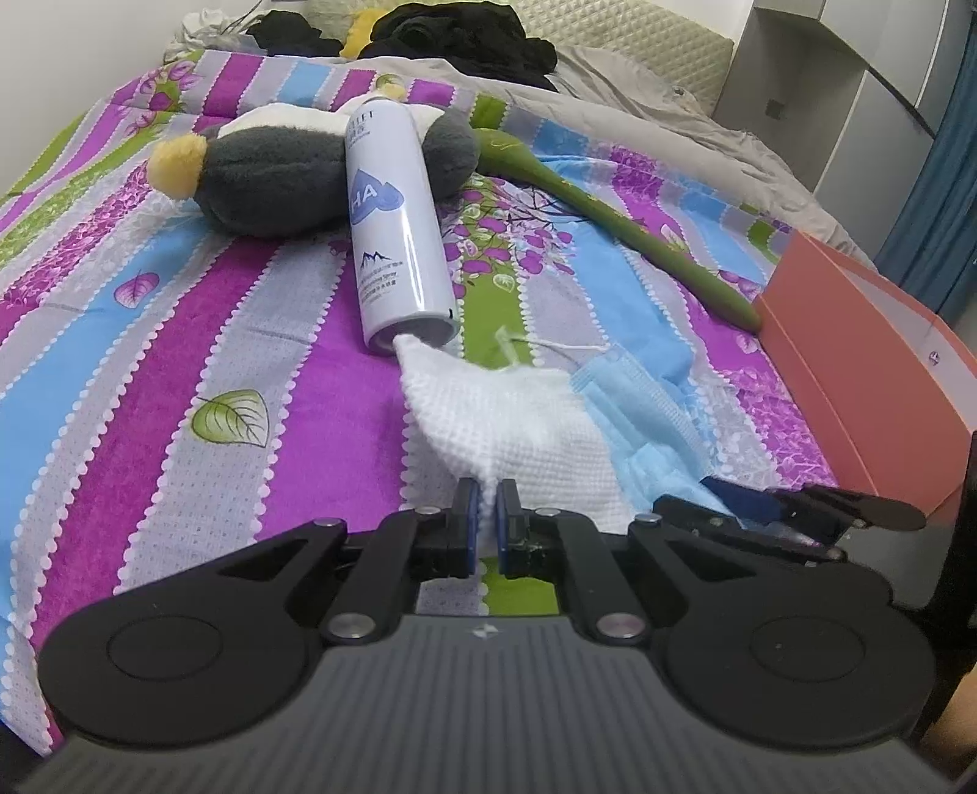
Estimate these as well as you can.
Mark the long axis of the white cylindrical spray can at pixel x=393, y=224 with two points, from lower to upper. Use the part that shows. x=420, y=351 and x=371, y=98
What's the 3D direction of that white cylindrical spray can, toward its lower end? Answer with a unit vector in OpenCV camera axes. (0.25, 0.94, -0.24)
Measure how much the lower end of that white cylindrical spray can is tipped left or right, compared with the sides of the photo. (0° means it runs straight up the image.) Right by 11°
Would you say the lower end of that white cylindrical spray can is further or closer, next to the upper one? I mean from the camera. Closer
